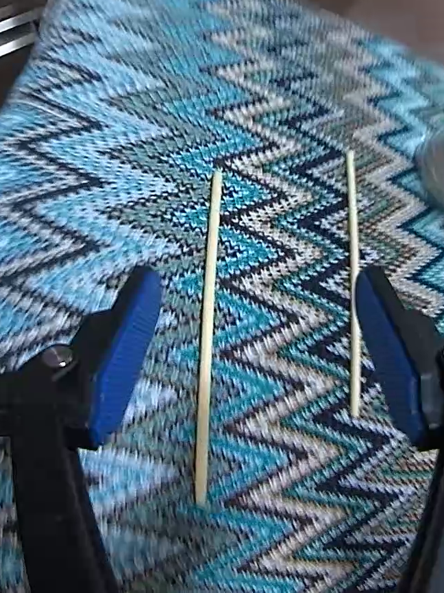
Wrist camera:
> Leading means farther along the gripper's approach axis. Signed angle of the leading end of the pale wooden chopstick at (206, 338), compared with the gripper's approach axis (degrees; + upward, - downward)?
41
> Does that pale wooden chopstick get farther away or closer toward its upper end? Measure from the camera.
farther away
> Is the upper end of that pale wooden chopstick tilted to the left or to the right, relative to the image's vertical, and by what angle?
3° to the right
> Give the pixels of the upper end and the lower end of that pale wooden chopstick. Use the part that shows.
(217, 169) and (200, 504)
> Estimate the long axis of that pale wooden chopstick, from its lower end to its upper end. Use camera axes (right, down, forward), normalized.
[0.05, -0.96, 0.27]
